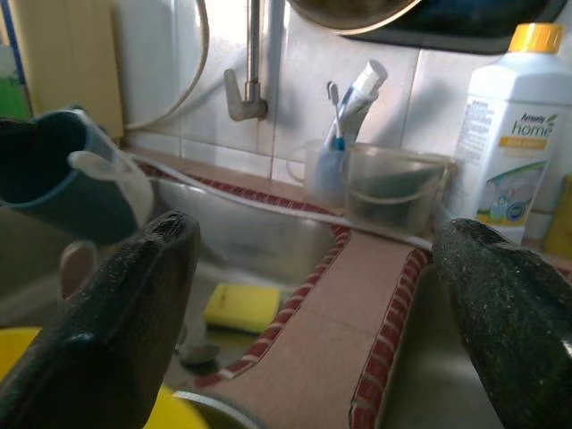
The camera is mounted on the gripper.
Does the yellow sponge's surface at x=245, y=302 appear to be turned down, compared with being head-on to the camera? No.
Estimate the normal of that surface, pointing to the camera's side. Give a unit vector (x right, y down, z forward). [0.02, -0.85, -0.53]
